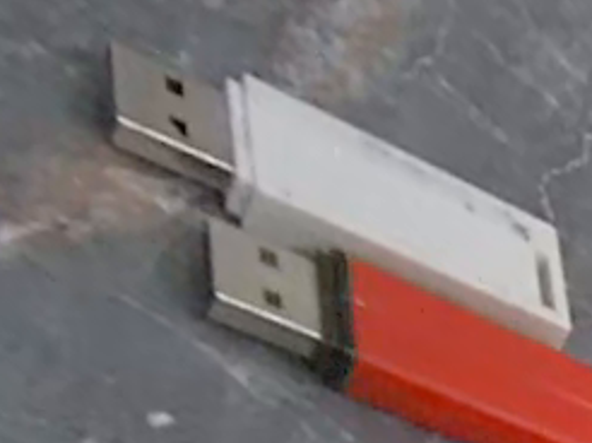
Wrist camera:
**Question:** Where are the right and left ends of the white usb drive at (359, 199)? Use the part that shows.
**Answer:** (575, 293) and (108, 89)

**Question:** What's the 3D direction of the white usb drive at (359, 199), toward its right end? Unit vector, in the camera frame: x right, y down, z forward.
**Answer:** (0.95, 0.25, 0.18)

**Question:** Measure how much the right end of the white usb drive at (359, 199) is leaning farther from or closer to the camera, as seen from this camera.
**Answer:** Farther from the camera by 12°

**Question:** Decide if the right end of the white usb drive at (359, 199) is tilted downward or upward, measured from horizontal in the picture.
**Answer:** Downward

